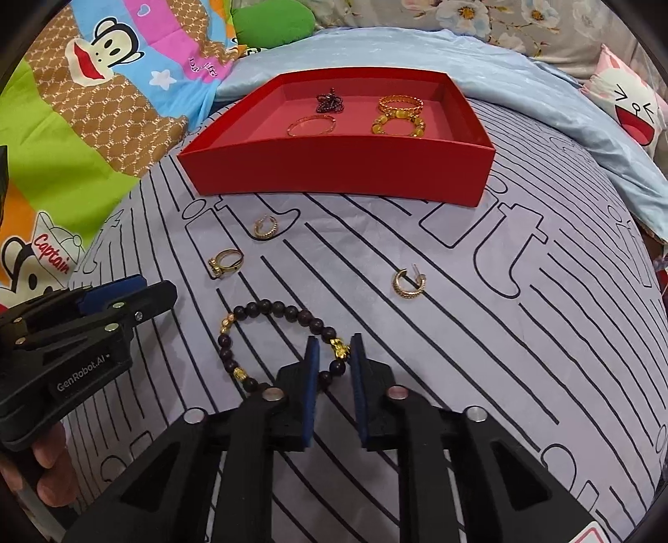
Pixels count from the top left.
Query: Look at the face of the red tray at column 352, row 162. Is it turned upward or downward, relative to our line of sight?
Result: Down.
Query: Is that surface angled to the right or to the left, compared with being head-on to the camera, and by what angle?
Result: Left by 11°.
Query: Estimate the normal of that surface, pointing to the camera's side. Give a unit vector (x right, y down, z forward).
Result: (-0.21, 0.85, -0.49)
